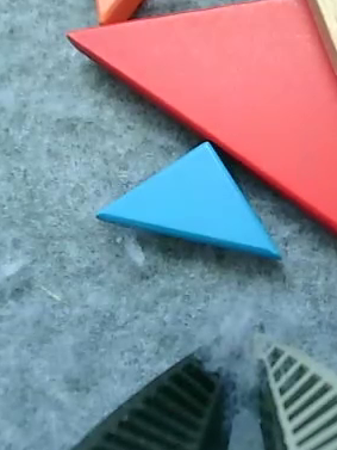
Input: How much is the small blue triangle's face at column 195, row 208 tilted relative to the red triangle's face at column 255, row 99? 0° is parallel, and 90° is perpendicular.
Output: 1 deg
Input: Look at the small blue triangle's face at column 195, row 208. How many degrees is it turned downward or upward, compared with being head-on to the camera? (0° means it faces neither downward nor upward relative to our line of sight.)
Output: Up by 12 deg
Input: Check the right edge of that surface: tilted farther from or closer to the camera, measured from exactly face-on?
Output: Closer
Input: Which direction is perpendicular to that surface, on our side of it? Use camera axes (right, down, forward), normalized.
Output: (-0.29, -0.18, -0.94)
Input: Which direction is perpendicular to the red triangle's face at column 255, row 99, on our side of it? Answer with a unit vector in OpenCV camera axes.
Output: (-0.27, -0.18, -0.95)
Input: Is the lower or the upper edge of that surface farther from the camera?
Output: Upper
